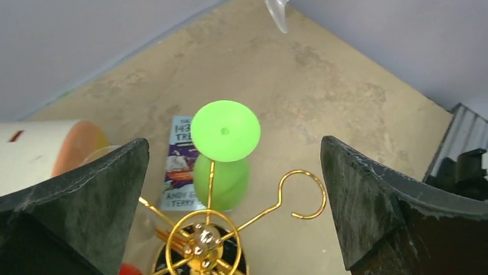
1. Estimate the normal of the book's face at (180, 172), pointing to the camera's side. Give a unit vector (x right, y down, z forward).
[0.12, -0.45, -0.89]
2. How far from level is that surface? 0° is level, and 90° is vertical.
1 degree
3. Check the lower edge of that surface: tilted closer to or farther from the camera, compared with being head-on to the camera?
Closer to the camera
